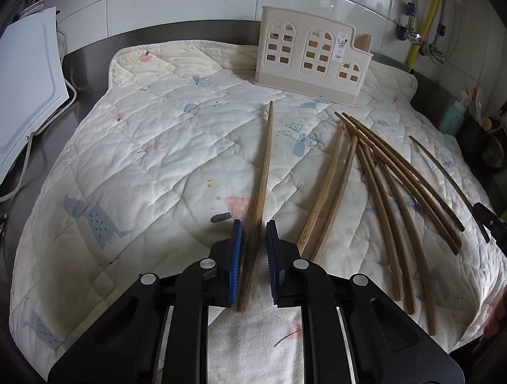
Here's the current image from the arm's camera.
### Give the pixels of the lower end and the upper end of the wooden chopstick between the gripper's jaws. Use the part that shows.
x=241, y=312 and x=274, y=101

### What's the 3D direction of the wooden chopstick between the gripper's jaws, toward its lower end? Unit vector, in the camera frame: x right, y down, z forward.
x=-0.15, y=0.77, z=-0.62

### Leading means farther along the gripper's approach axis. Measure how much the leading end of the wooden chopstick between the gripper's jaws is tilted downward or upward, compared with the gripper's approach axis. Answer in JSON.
{"direction": "up", "degrees": 32}

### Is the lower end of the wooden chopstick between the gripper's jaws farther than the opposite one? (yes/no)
no

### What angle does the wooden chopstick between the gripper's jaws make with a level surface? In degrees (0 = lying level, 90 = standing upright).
1 deg

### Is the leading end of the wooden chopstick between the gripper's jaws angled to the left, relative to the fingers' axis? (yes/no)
no

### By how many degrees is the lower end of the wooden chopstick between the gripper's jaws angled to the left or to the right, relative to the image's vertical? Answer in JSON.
{"direction": "left", "degrees": 9}

